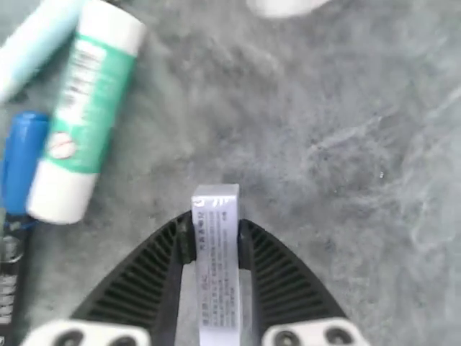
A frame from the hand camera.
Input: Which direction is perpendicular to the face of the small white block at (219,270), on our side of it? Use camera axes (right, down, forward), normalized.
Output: [-0.11, 0.22, -0.97]
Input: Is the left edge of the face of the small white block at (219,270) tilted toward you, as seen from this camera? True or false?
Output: False.
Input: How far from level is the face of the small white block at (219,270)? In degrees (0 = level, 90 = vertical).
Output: 9°.
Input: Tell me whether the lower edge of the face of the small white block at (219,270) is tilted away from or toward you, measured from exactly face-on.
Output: Away.
